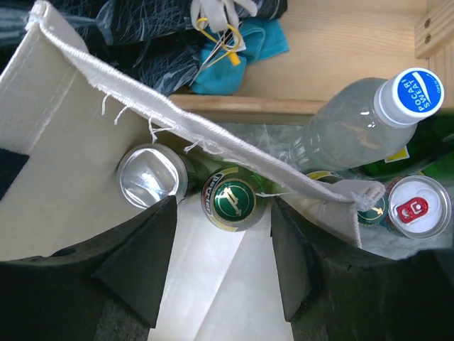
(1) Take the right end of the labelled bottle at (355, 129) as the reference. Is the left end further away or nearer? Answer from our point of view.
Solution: further away
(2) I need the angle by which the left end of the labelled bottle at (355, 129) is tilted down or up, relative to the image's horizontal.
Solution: 29° down
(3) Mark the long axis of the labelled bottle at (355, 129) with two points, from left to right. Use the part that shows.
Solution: (286, 167) and (441, 82)
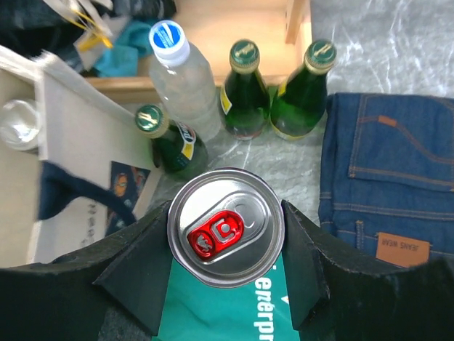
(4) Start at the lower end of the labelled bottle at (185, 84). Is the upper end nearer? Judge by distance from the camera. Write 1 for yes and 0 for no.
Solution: 1
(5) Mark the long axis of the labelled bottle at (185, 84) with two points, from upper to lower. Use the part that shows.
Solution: (156, 22) and (211, 138)
